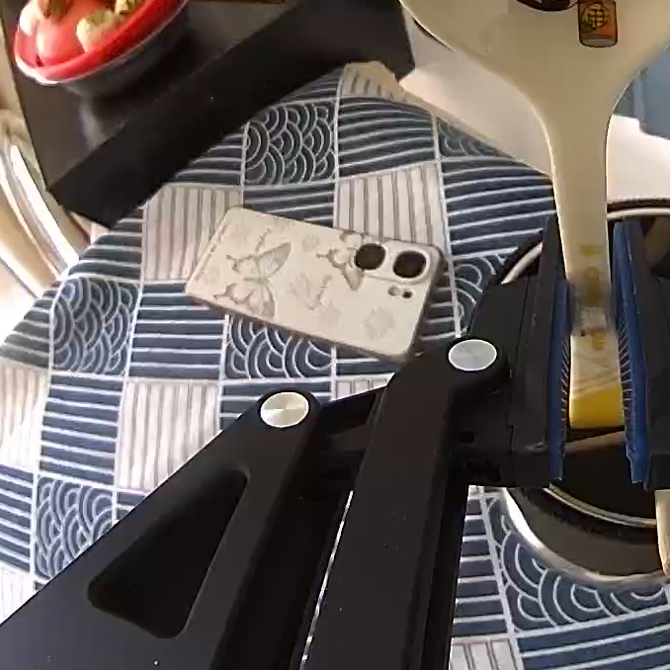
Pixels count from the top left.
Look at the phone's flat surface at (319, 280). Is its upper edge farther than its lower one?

Yes

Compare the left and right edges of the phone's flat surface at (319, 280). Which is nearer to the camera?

Right

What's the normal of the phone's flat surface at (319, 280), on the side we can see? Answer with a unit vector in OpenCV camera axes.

[-0.32, -0.44, -0.84]

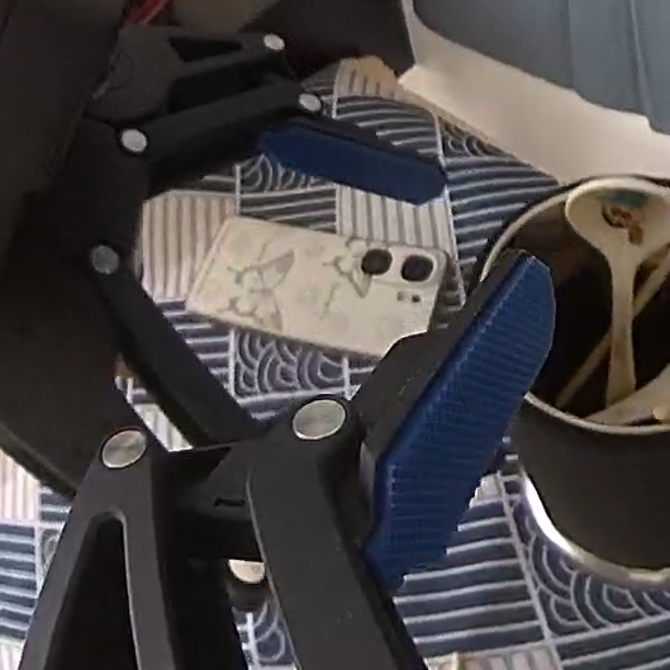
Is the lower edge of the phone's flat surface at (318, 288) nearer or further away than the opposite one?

Nearer

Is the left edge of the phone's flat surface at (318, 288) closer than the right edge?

No

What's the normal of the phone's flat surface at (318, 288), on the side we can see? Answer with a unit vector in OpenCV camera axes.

[-0.31, -0.53, -0.79]

